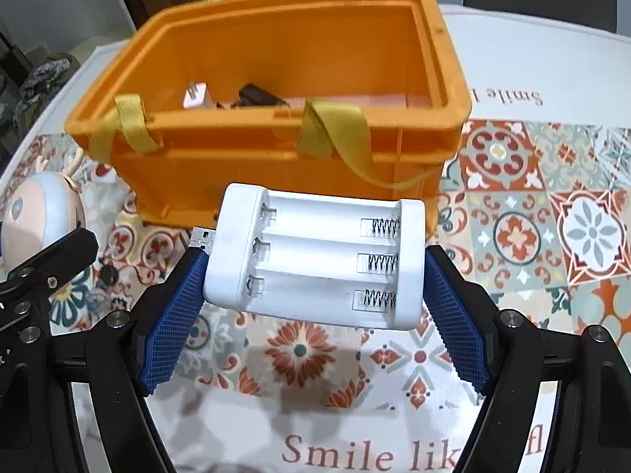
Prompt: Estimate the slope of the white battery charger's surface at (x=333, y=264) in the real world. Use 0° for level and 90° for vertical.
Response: 13 degrees

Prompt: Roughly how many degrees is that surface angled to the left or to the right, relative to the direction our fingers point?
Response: 5 degrees left

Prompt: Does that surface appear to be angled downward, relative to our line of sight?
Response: nope

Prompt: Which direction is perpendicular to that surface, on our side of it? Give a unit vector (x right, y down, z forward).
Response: x=-0.06, y=-0.24, z=-0.97

